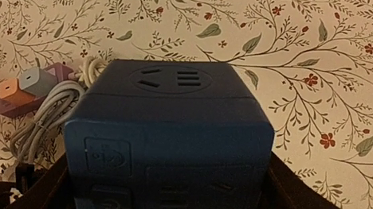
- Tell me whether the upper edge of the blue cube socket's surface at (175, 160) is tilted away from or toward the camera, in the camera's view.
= toward
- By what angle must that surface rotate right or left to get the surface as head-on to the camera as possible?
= turn it 2° left
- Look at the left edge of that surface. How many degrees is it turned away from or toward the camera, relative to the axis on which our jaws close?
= 1° away
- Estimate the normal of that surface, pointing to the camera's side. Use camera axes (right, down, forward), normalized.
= x=0.06, y=0.37, z=-0.93
